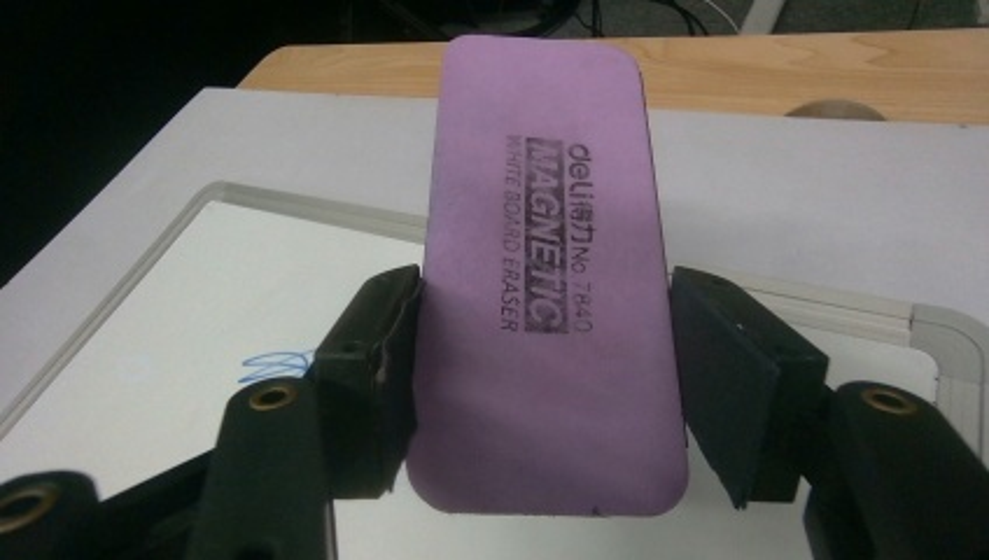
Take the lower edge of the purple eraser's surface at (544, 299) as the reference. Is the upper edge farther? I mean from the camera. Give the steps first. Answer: Normal (right, down, forward): [0.01, -0.32, -0.95]
Result: yes
